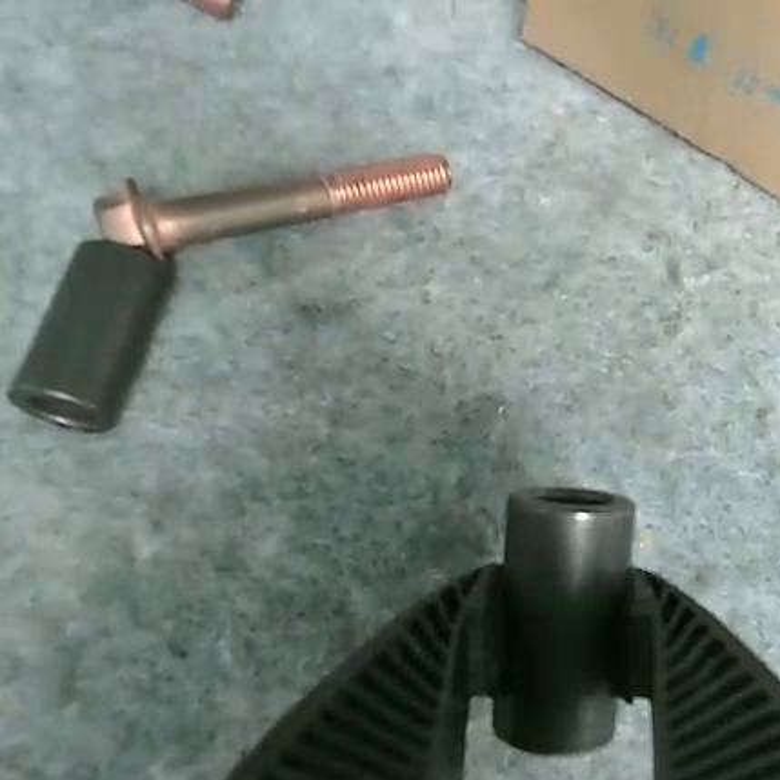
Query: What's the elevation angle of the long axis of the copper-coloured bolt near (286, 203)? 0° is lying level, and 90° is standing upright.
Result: 6°
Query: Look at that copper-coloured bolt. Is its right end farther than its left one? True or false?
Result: True
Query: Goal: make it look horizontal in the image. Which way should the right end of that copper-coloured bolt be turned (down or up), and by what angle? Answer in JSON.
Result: {"turn": "down", "degrees": 11}
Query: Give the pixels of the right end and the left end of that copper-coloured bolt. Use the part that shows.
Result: (450, 171) and (103, 240)
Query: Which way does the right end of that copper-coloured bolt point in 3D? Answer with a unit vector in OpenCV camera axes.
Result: x=0.92, y=-0.31, z=0.25
